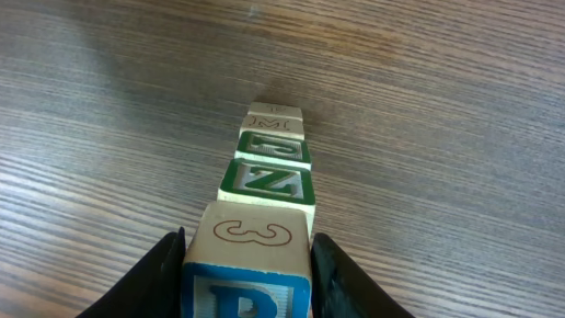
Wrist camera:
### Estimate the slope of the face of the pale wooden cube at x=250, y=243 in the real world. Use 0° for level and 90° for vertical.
88 degrees

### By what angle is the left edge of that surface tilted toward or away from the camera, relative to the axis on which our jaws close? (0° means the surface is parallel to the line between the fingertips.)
3 degrees toward

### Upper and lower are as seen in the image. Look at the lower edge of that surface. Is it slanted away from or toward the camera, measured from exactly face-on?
Toward

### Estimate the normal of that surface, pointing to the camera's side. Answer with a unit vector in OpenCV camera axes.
(0.08, -0.92, -0.38)

